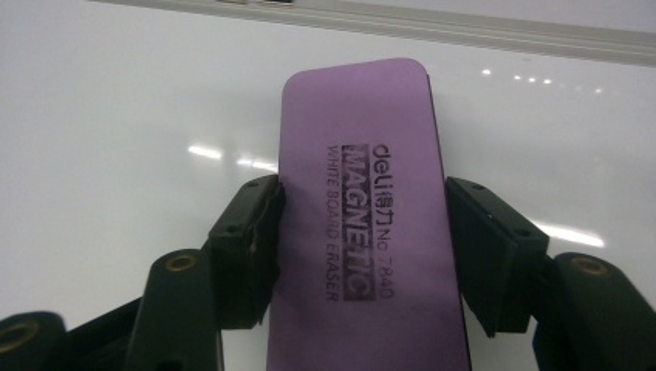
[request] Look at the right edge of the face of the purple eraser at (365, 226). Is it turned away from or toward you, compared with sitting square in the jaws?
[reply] toward
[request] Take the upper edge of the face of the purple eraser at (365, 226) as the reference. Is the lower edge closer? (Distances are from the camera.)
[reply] yes
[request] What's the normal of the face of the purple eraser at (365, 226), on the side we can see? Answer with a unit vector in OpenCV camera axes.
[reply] (-0.17, -0.33, -0.93)
